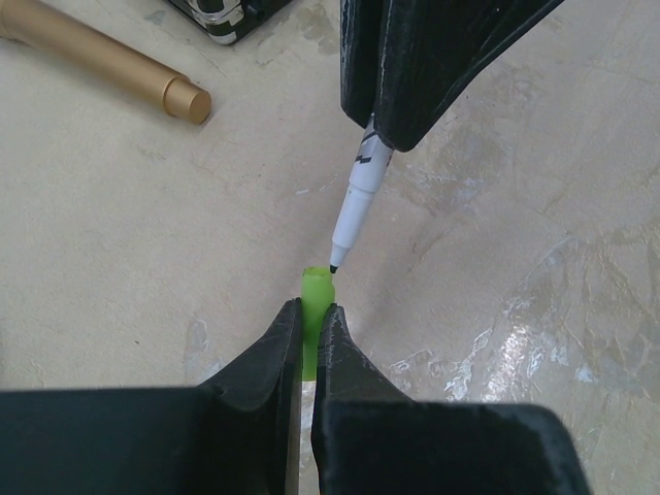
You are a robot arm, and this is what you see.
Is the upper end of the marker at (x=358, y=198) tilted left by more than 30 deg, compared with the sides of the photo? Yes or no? no
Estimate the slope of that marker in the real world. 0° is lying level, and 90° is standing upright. 47 deg
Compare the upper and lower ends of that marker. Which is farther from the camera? lower
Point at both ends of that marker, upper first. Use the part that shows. (x=385, y=120) and (x=332, y=272)
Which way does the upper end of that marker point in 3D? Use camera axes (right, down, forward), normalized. [0.27, -0.82, -0.50]
